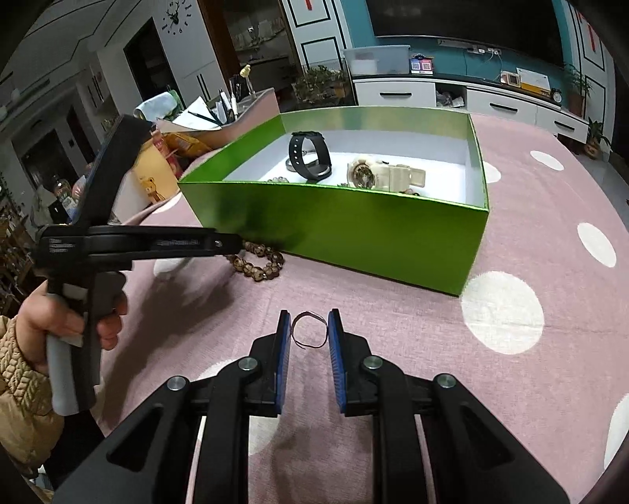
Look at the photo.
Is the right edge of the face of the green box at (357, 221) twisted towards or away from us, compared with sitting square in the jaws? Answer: Towards
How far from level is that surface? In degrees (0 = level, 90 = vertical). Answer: 90 degrees
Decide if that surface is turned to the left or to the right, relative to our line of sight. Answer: Left
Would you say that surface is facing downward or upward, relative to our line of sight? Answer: Down
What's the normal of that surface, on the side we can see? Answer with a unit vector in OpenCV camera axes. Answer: (-0.46, 0.70, -0.54)
